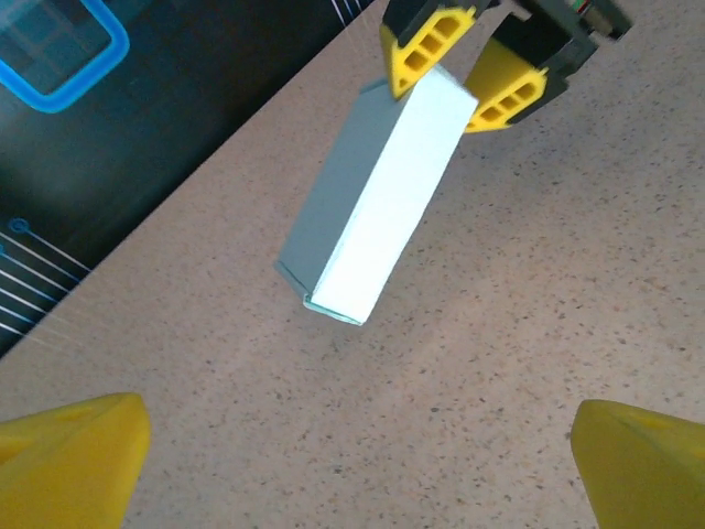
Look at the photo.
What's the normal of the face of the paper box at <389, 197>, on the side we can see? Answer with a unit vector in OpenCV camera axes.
(0.25, 0.16, -0.95)
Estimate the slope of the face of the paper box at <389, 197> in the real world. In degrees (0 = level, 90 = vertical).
59 degrees
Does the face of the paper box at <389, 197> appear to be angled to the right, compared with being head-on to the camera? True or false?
true
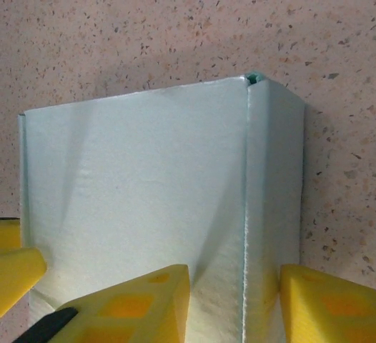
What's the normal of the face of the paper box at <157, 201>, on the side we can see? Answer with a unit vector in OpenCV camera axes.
(-0.63, 0.04, -0.78)
